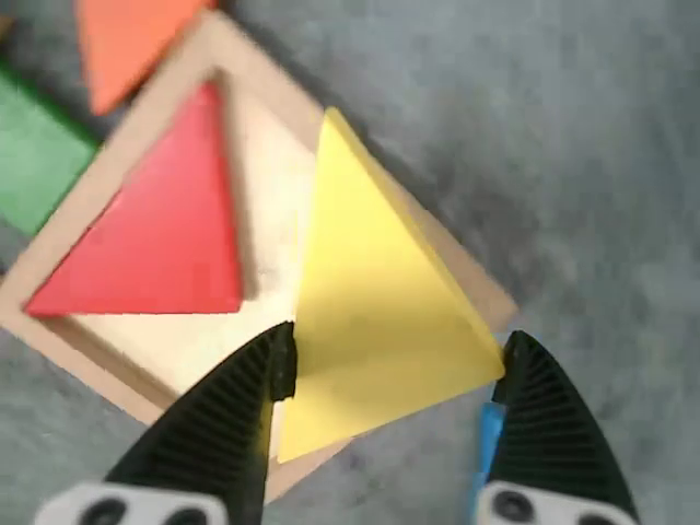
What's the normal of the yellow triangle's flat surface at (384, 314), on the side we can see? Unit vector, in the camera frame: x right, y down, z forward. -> x=-0.15, y=0.45, z=-0.88
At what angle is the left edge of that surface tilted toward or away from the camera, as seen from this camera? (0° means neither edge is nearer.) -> away from the camera by 6 deg
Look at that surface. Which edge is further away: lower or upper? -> the lower edge
